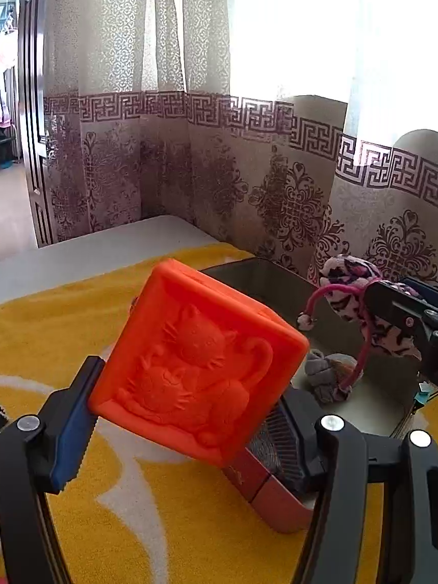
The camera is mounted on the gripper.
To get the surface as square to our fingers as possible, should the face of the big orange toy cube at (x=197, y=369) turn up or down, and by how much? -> Turn it 15° down
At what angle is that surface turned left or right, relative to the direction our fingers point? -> 3° left
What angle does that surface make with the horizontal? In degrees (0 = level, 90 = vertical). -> 57°
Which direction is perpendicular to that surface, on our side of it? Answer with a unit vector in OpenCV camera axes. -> (0.09, 0.04, -1.00)
